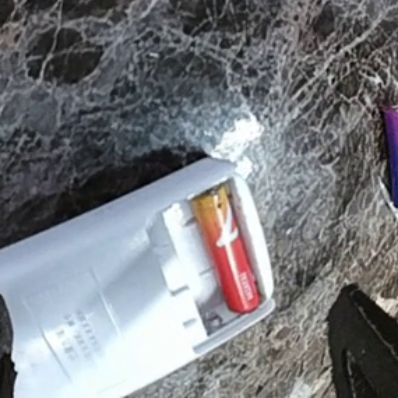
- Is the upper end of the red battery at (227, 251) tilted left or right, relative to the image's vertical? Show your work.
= Ends: upper (206, 190); lower (248, 312)
Result: Left
